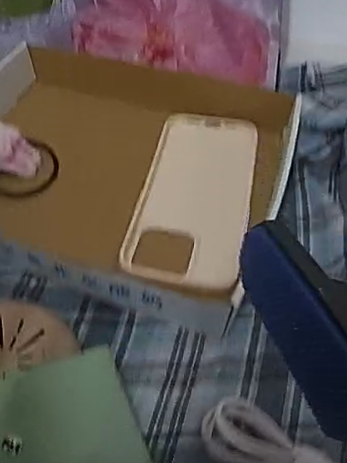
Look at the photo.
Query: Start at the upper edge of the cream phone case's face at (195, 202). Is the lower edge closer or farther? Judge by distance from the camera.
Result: closer
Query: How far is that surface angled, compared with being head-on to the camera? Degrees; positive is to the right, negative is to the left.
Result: 3
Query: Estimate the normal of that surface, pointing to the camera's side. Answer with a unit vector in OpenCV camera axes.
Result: (0.01, -0.60, -0.80)
